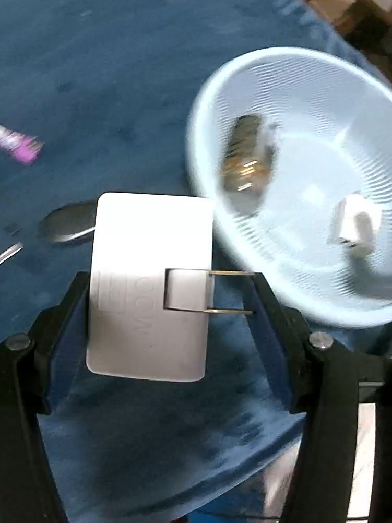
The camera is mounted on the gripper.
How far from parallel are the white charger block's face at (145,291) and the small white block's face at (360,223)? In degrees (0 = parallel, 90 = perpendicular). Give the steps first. Normal (right, down, forward): x=0.08, y=-0.06, z=-0.99
Other normal: x=0.10, y=-0.19, z=-0.98
Result: 8°
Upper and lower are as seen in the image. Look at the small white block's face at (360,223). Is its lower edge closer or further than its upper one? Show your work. Normal (right, down, forward): x=0.10, y=-0.19, z=-0.98
Result: closer
